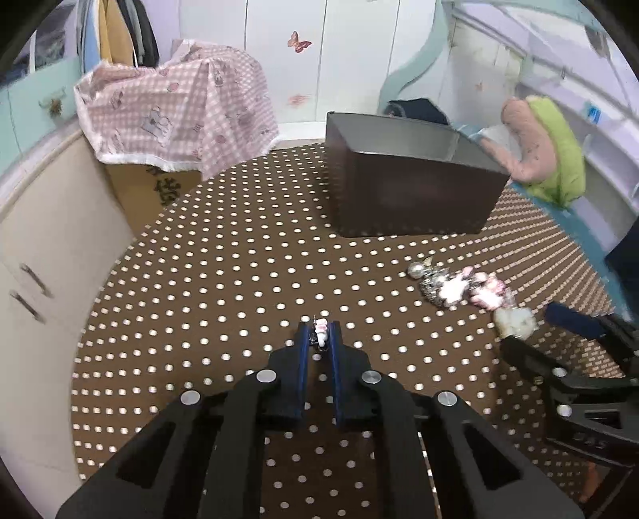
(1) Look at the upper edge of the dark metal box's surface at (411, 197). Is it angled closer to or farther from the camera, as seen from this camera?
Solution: closer
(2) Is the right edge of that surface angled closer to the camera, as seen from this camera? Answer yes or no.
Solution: no
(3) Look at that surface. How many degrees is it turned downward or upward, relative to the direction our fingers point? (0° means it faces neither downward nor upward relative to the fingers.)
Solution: 36 deg down
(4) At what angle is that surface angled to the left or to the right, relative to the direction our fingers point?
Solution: 8 deg right
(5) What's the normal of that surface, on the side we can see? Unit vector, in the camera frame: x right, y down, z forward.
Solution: x=0.12, y=0.76, z=-0.64
